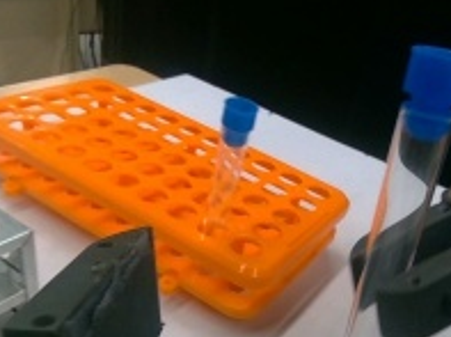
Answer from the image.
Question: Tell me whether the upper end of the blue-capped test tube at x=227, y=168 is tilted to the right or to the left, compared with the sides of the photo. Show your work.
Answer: Ends: upper x=244, y=98; lower x=210, y=235
Result: Right.

